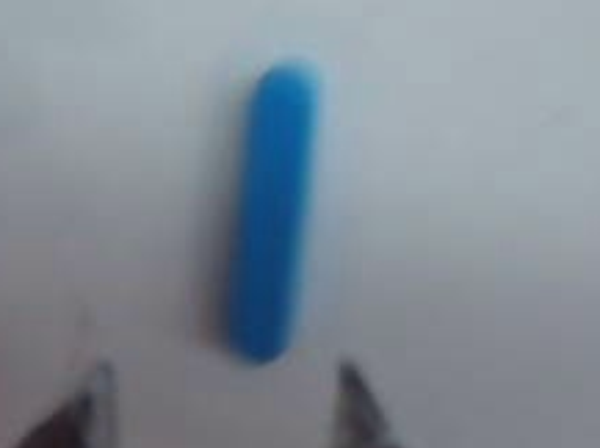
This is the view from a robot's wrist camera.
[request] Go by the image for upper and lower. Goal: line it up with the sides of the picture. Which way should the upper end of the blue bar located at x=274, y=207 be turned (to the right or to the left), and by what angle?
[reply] turn it 7° left
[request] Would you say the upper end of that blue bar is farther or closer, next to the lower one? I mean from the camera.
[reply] closer
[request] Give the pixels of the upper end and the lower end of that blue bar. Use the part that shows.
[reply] x=292, y=63 and x=255, y=361
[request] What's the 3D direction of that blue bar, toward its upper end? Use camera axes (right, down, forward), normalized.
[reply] [0.12, -0.92, -0.38]
